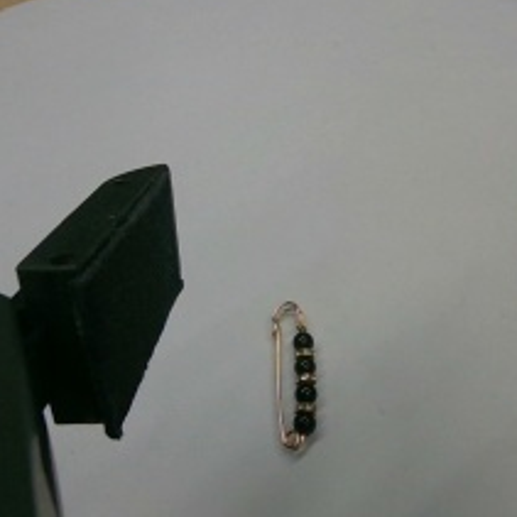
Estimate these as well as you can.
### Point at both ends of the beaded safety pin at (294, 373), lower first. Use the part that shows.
(299, 449) and (288, 302)

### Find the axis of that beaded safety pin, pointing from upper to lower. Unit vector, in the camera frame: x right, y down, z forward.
[0.02, 0.75, -0.66]

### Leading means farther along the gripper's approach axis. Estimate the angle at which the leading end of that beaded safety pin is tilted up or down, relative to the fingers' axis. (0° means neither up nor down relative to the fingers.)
28° up.

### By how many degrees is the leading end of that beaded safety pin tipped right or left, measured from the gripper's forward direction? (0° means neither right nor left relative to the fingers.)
6° left.

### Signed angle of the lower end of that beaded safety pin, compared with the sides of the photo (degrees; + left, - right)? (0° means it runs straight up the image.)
-4

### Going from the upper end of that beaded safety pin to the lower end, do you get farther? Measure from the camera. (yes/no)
No.

